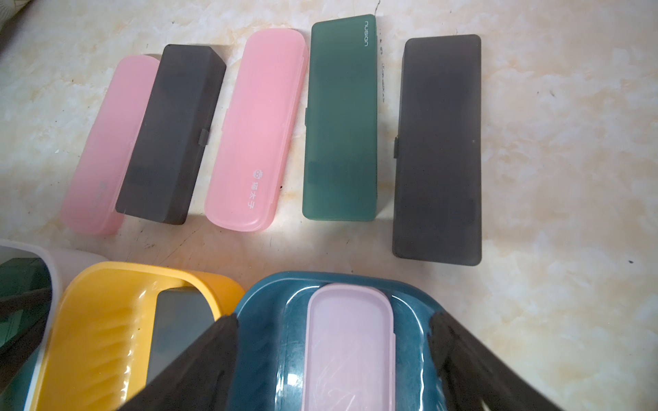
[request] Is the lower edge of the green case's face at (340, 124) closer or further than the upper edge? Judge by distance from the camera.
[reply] closer
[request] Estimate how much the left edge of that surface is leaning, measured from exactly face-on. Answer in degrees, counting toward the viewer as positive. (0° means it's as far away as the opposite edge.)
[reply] -11
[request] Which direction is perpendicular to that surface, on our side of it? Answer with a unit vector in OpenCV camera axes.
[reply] x=-0.21, y=-0.16, z=-0.96
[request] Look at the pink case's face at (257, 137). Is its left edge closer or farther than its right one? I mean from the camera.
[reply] farther
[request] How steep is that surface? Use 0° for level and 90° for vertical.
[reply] 0°
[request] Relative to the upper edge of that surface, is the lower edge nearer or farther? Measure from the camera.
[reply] nearer
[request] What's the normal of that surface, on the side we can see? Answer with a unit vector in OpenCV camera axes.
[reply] x=-0.19, y=-0.18, z=-0.96
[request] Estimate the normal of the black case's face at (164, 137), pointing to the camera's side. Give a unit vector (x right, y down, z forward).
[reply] x=-0.17, y=-0.18, z=-0.97
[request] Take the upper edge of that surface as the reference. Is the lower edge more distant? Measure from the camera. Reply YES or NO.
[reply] NO
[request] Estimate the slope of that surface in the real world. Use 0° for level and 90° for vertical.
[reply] 1°
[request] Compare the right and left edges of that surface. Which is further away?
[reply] left
